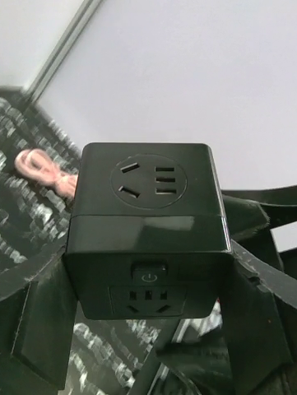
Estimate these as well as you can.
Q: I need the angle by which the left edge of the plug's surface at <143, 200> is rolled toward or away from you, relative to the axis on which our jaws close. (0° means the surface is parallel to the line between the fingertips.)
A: 0 degrees.
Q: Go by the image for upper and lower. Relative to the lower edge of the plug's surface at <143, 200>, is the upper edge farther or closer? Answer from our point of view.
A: Farther.
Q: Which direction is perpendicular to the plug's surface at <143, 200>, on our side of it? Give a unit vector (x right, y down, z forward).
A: [0.00, -0.64, -0.77]
